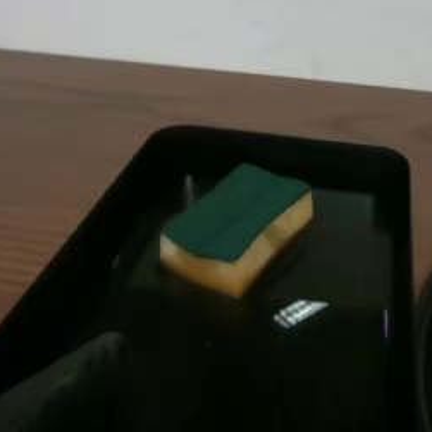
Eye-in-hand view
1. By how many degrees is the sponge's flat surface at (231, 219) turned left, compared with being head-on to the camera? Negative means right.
5
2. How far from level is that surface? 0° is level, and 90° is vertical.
3°.
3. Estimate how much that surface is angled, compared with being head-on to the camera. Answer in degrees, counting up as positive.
51
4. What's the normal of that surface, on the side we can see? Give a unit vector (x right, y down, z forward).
(-0.07, -0.78, -0.62)
